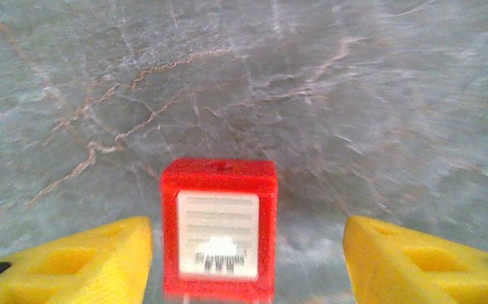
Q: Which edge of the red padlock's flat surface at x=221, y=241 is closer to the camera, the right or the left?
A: Right.
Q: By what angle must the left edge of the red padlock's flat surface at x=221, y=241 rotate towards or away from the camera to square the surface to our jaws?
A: Turn it 4° towards the camera.
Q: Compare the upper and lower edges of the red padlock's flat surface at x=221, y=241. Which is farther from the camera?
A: Lower.
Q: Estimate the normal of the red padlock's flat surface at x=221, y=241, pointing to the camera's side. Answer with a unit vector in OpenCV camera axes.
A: [-0.09, 0.23, -0.97]
